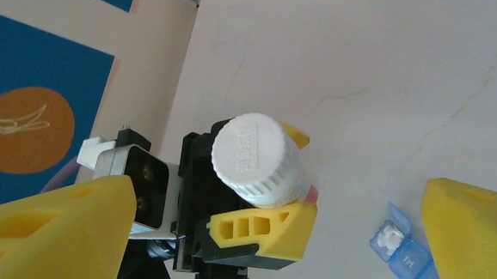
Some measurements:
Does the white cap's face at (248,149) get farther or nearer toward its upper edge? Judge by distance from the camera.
farther

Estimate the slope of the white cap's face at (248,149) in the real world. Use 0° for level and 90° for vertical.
29 degrees

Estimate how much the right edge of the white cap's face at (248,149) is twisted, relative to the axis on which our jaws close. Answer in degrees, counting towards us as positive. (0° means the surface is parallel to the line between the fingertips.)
12

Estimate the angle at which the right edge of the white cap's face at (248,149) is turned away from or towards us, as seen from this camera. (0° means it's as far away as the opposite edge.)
towards us by 17 degrees

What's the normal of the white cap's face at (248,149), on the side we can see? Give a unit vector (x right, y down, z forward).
(-0.27, -0.42, -0.87)

